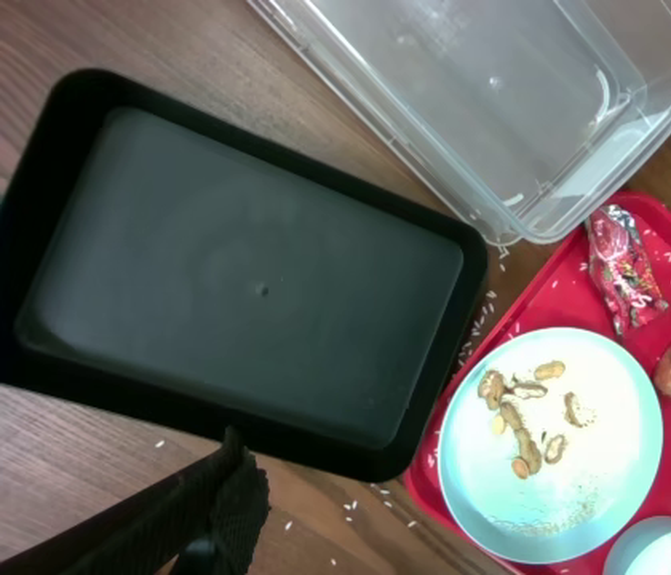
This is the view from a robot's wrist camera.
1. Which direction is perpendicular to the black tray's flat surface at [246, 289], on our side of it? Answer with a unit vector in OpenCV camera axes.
(-0.05, 0.04, -1.00)
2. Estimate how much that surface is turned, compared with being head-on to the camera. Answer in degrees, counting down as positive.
3
